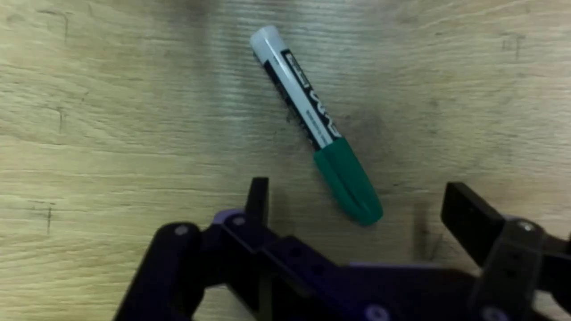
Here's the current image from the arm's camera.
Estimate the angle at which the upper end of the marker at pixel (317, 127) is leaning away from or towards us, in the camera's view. 5 deg away
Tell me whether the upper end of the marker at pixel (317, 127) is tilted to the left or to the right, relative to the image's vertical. left
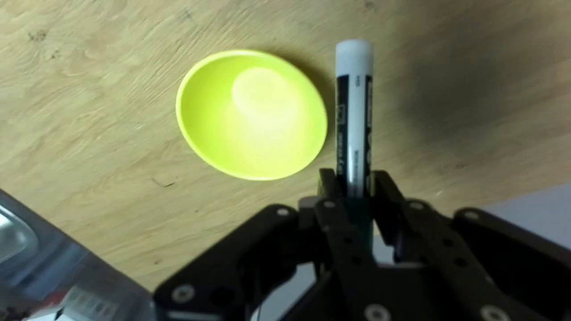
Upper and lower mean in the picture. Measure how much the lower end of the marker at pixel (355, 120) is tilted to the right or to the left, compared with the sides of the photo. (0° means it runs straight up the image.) 1 deg left
